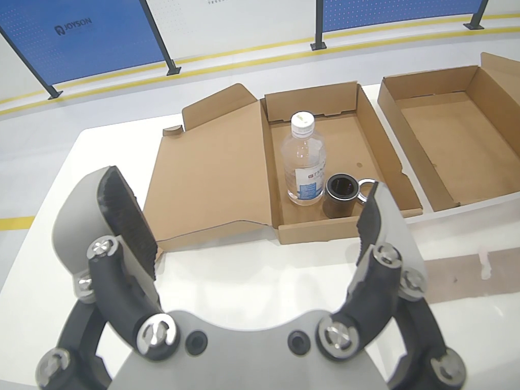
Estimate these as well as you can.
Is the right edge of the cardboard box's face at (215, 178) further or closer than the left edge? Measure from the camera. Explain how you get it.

Normal (right, down, forward): x=-0.38, y=-0.48, z=-0.79
Result: Closer.

